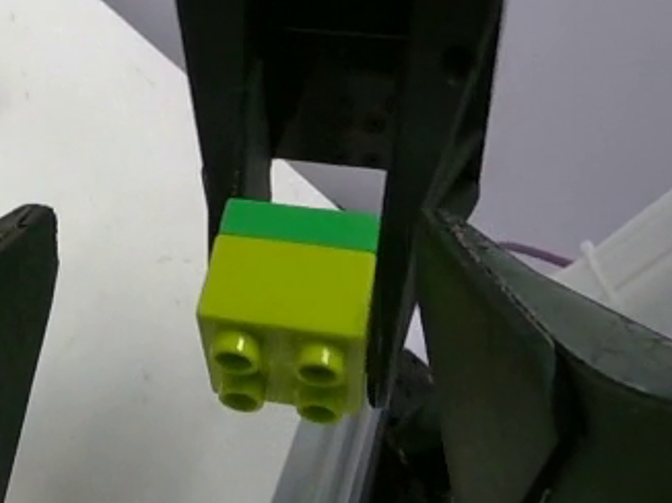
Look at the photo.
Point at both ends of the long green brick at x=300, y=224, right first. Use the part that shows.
x=378, y=233 and x=222, y=215
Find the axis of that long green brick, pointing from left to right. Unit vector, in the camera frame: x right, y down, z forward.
(0.99, 0.11, -0.06)
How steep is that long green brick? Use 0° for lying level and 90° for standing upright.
37 degrees.
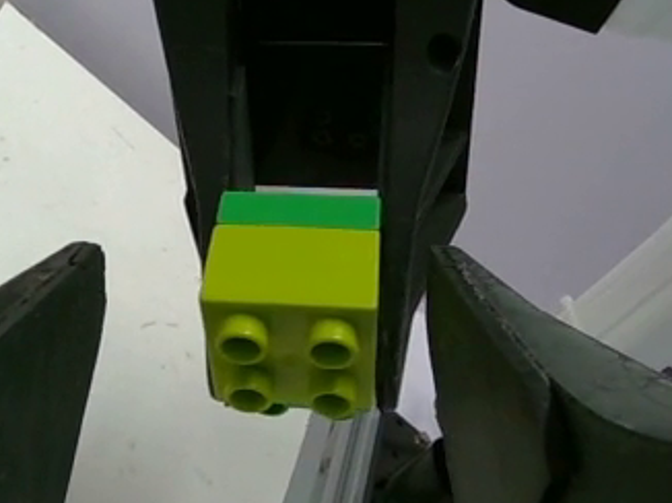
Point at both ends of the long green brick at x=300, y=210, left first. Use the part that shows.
x=220, y=207 and x=380, y=213
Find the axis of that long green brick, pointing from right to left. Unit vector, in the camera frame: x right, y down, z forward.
(-1.00, -0.04, 0.02)
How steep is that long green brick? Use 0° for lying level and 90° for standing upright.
39 degrees.
